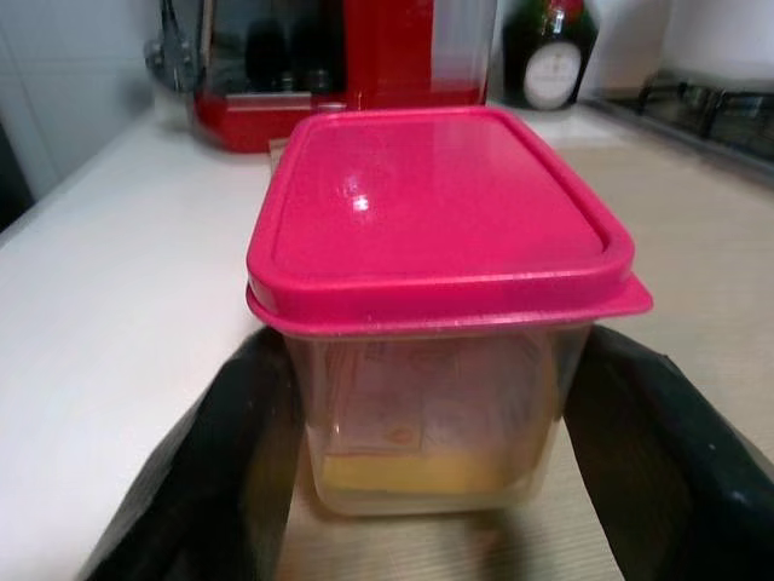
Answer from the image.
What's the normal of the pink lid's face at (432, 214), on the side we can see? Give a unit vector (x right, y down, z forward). x=-0.05, y=-0.83, z=-0.56
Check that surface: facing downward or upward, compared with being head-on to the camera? Up.
